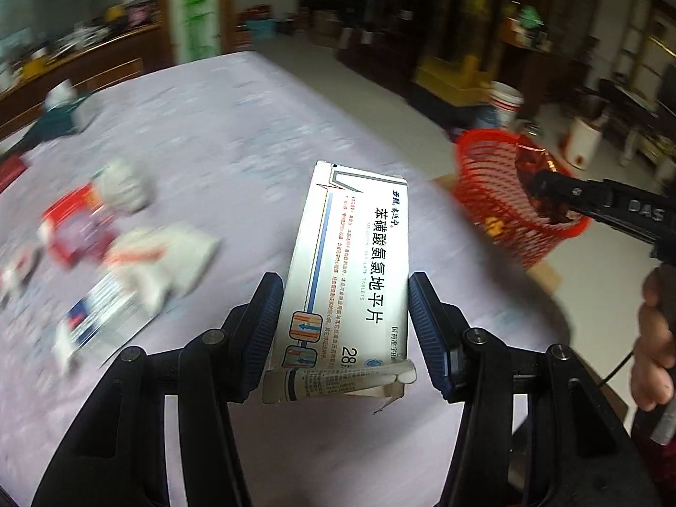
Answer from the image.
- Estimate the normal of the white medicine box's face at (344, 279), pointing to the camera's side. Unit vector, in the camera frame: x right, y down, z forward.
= [0.10, -0.47, -0.87]
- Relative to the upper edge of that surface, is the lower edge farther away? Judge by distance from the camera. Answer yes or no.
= No.
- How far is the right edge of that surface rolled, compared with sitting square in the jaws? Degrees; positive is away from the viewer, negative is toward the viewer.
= 6
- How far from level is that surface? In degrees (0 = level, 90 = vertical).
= 8 degrees.
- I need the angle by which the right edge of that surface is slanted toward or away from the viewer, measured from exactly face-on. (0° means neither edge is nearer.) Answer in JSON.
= {"direction": "away", "degrees": 7}
